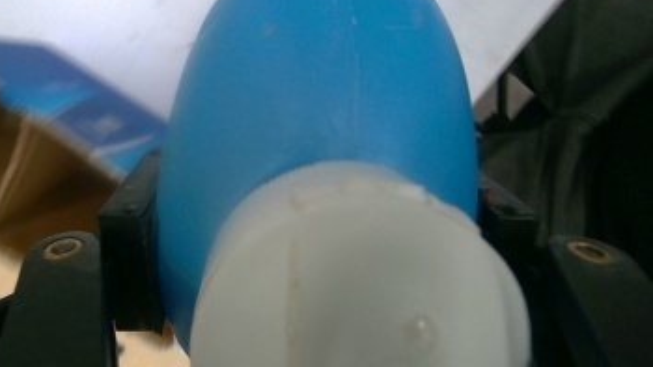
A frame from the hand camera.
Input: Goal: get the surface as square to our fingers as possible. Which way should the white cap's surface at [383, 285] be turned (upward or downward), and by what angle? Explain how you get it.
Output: Normal (right, down, forward): [0.14, -0.12, -0.98]
Fingers: [-0.16, -0.39, 0.91]
Result: Turn it 30 degrees down.
